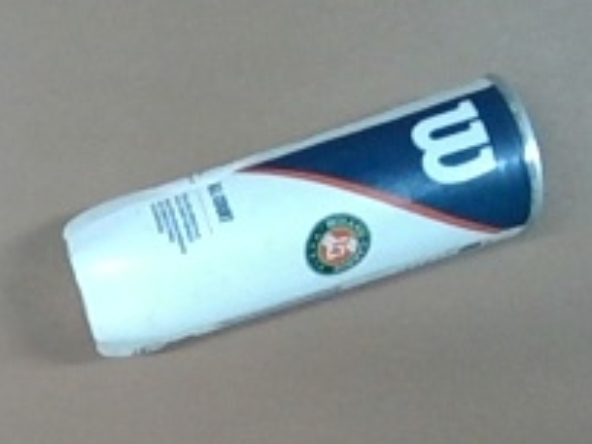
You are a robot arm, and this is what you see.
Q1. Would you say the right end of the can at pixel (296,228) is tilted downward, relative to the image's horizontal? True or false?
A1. false

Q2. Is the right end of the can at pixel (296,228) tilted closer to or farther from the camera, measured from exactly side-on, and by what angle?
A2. 11 deg farther from the camera

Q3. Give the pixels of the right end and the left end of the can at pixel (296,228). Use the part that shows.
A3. (537,148) and (81,299)

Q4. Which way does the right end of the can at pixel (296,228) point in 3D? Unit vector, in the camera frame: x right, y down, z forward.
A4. x=0.94, y=-0.29, z=0.19

